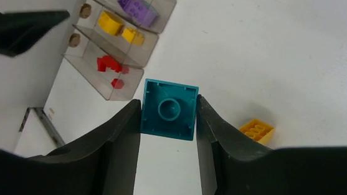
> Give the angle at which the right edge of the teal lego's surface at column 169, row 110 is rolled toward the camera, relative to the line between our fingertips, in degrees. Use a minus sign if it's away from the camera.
1
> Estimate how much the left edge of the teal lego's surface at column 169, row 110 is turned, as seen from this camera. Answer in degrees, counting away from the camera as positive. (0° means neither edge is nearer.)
3
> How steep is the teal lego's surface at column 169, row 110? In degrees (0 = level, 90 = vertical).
35°
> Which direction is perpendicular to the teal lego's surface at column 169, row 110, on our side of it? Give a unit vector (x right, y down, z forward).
[-0.03, -0.02, -1.00]
